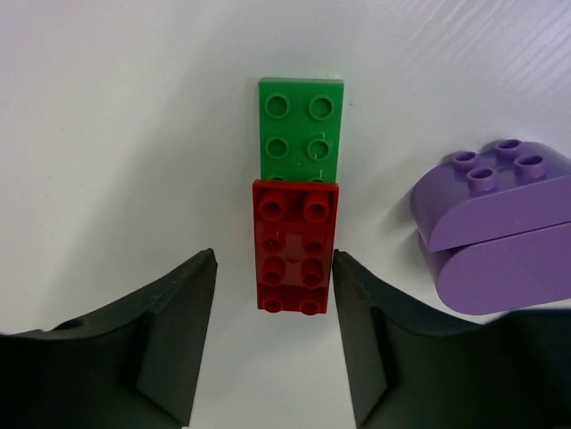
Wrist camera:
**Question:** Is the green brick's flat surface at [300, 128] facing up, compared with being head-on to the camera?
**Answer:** nope

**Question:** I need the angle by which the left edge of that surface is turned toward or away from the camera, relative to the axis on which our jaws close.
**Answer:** 4 degrees away

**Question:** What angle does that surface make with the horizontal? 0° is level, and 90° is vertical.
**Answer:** 4 degrees

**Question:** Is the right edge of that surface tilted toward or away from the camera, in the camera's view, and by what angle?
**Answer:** 2 degrees toward

